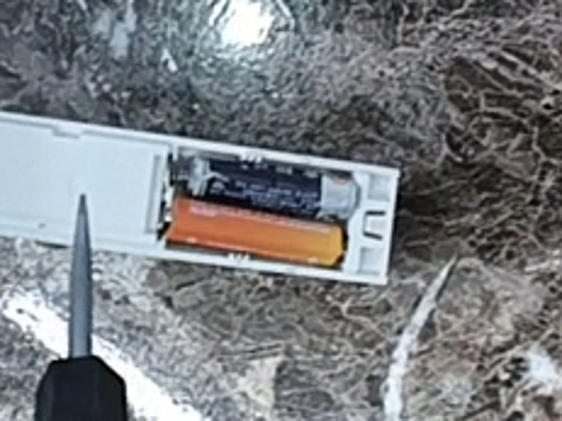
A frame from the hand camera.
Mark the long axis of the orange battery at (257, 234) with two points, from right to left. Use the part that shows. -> (345, 249) and (169, 219)
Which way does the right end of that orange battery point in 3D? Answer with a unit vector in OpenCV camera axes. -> [0.94, 0.17, 0.29]
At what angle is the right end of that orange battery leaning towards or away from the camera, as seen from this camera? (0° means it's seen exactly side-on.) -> 16° away
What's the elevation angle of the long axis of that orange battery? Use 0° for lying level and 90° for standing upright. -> 35°
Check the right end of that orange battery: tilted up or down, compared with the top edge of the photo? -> Down
